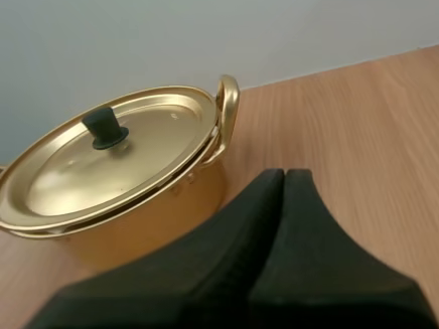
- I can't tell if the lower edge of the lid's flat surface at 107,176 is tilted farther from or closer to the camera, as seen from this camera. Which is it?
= Closer to the camera
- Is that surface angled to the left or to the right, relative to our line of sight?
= To the left
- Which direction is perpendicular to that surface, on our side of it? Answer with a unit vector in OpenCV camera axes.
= [-0.36, -0.75, -0.56]
